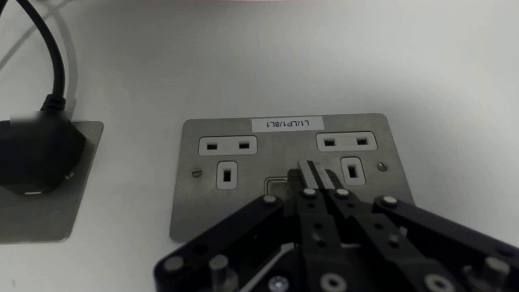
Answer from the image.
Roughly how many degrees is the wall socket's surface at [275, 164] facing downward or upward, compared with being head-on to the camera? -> Upward by 27°
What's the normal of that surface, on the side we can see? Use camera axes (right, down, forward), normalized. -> x=-0.01, y=-0.51, z=-0.86
